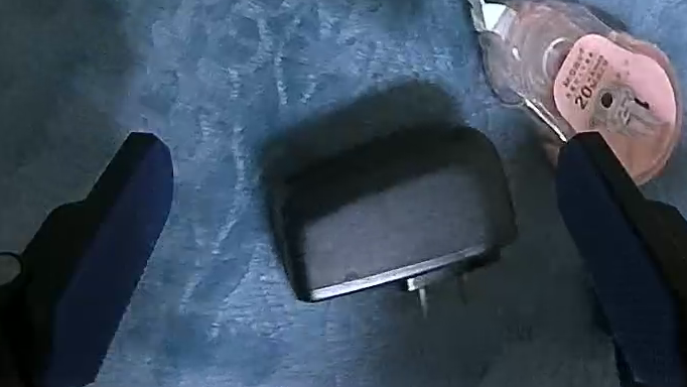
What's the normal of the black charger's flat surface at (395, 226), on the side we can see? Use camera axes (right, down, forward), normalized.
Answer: (0.20, 0.21, -0.96)
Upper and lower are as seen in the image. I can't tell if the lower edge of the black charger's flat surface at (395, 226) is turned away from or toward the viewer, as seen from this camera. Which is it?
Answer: away from the viewer
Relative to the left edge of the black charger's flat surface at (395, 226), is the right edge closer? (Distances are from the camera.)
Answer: no
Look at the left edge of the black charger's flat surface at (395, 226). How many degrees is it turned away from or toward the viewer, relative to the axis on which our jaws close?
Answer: 12° toward the viewer
